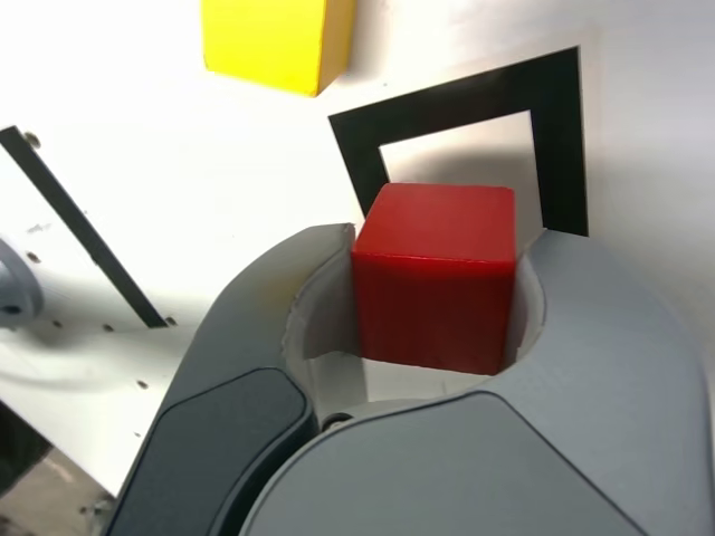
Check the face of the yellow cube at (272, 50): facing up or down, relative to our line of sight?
Down
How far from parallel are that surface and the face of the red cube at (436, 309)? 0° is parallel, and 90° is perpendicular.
5 degrees
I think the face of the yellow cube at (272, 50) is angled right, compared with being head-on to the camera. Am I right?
Nope
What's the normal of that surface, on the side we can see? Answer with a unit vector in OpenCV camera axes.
(-0.23, 0.59, -0.77)
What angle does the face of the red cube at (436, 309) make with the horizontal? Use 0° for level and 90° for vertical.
6 degrees
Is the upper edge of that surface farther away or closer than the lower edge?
Closer
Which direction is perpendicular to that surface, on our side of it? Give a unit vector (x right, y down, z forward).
(-0.22, 0.52, -0.82)
